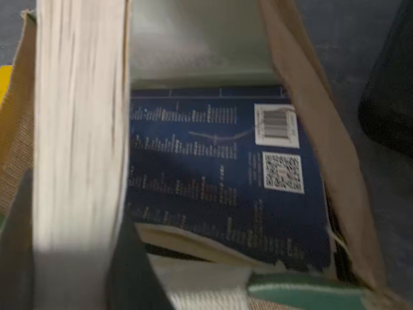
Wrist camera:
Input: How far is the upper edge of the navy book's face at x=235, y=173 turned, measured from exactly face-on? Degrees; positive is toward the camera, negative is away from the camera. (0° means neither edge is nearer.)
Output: -19
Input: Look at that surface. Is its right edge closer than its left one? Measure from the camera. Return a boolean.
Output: true
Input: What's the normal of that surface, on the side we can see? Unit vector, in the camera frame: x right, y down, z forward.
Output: [-0.24, -0.36, -0.90]
